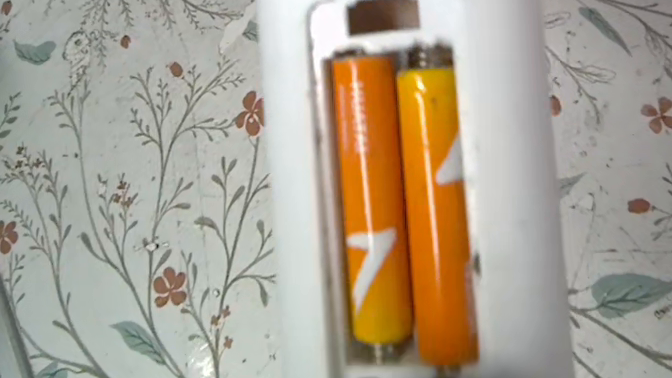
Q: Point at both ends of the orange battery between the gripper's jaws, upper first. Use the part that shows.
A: (362,54) and (383,349)
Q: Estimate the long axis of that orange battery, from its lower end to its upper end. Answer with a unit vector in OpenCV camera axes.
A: (-0.08, -0.99, -0.11)
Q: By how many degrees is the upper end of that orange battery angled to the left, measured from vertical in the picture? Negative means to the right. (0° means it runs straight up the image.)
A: 4
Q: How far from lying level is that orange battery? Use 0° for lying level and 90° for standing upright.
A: 22 degrees
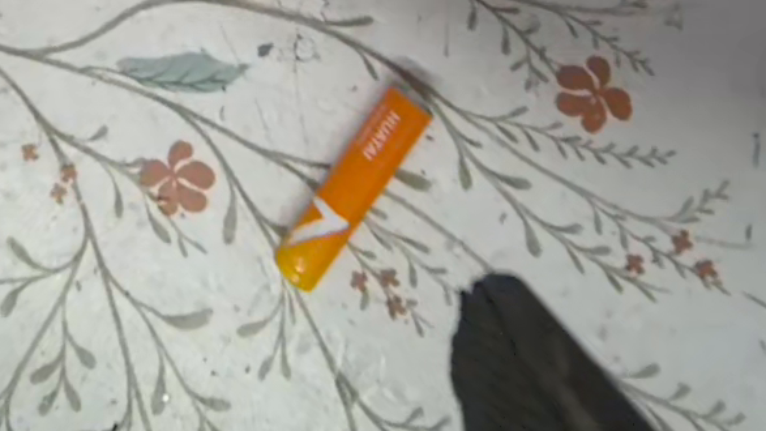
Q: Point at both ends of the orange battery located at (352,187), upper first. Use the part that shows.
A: (411,96) and (291,282)
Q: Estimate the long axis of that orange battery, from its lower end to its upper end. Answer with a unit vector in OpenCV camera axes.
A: (0.58, -0.77, -0.24)
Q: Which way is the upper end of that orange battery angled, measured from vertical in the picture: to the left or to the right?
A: to the right
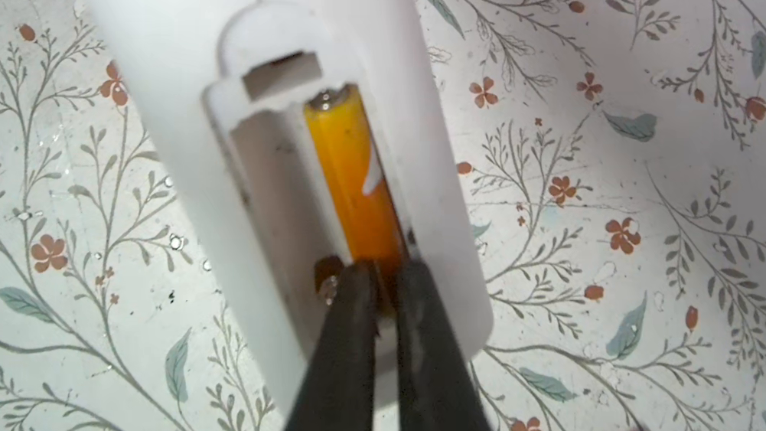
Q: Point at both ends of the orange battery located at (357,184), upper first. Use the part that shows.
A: (326,90) and (391,287)
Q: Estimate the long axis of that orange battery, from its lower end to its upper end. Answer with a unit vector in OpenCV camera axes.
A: (-0.28, -0.76, -0.59)
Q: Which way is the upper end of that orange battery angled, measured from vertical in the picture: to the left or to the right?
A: to the left
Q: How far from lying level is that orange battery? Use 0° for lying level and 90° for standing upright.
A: 23 degrees
